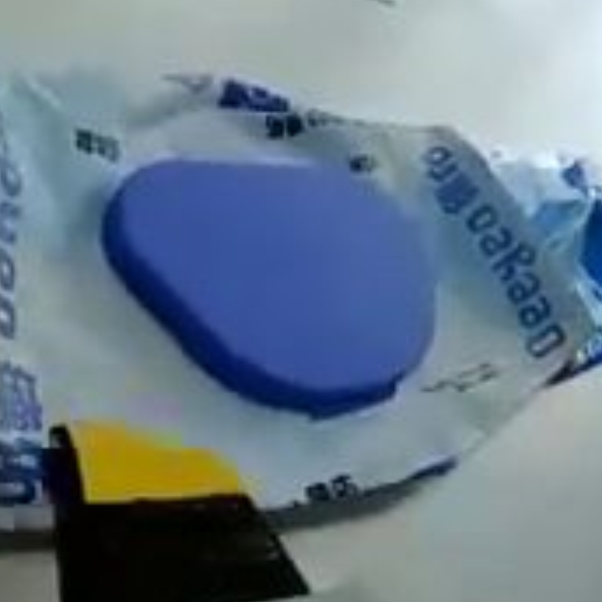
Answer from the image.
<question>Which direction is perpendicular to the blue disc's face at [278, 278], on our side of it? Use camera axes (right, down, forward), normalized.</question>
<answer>x=0.59, y=-0.51, z=-0.62</answer>
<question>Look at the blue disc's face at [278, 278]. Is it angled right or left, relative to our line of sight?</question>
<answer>Right.</answer>
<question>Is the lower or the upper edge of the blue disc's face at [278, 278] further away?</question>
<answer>Upper.</answer>
